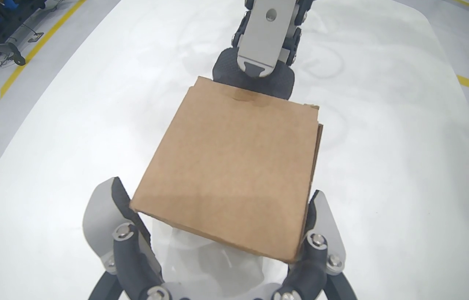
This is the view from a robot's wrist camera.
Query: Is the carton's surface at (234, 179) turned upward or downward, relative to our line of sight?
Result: upward
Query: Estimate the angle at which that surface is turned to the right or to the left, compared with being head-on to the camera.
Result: 6° to the right
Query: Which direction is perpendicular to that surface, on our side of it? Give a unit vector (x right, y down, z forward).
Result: x=0.10, y=-0.50, z=-0.86
